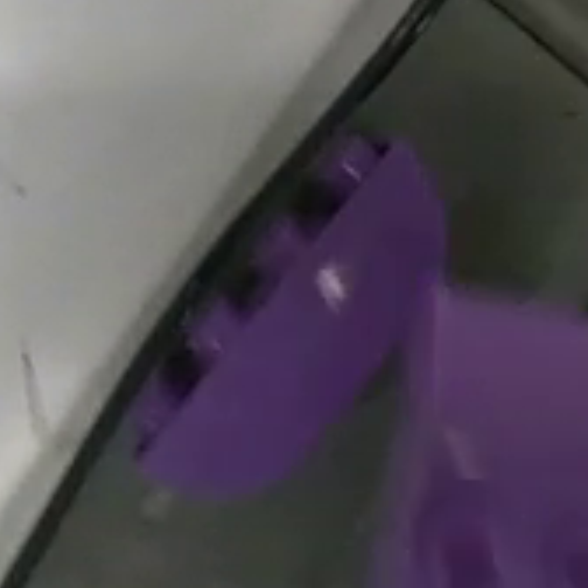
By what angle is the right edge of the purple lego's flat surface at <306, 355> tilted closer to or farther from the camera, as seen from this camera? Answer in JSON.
{"direction": "farther", "degrees": 3}
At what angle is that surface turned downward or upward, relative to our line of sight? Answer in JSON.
{"direction": "down", "degrees": 8}
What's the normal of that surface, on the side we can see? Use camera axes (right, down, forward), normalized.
[0.04, 0.10, -0.99]
